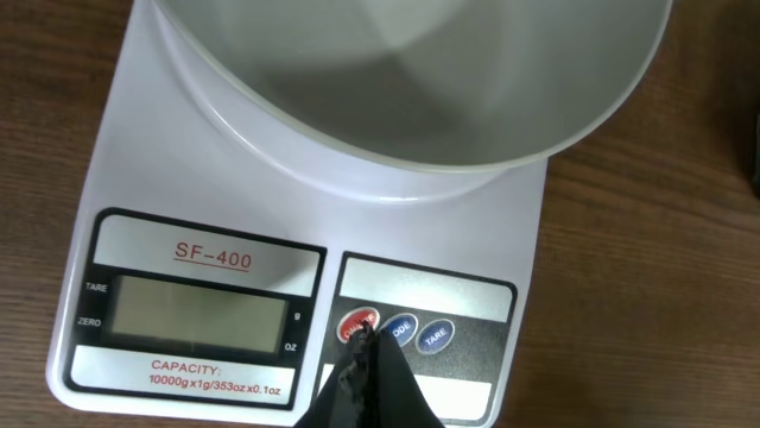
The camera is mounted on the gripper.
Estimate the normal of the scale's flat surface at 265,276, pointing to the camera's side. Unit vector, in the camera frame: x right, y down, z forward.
x=0.23, y=0.04, z=-0.97
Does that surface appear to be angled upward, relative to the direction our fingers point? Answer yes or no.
Yes
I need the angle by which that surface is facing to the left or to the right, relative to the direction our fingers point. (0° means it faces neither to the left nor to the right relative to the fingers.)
To the right by 15°
